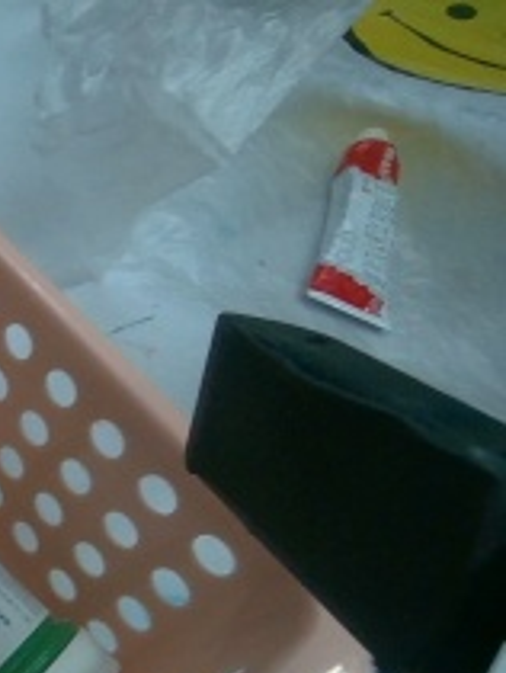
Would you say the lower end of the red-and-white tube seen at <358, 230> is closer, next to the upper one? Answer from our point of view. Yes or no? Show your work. Ends: lower <341, 326>; upper <376, 129>
Axis, upper to lower (right, down, forward): x=-0.15, y=0.69, z=-0.71
Result: yes
